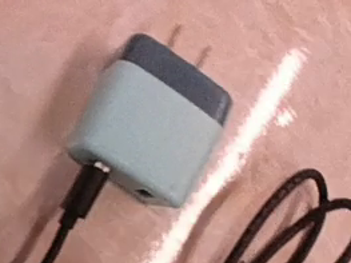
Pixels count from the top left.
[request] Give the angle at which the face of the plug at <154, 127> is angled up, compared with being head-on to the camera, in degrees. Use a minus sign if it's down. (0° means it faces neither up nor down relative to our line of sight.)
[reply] 6
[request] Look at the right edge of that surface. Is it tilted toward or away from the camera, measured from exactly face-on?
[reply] Away
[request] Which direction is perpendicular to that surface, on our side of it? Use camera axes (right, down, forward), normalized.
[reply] x=0.41, y=-0.09, z=-0.91
